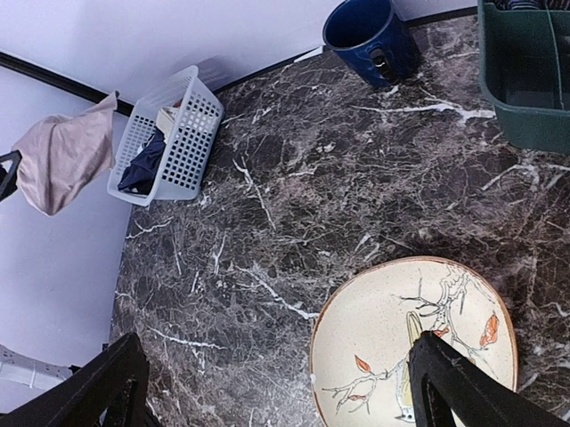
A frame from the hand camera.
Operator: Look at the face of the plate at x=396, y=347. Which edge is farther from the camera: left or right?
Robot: The left edge.
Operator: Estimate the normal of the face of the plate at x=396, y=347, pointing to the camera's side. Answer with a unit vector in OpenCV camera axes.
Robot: [-0.66, -0.23, -0.72]
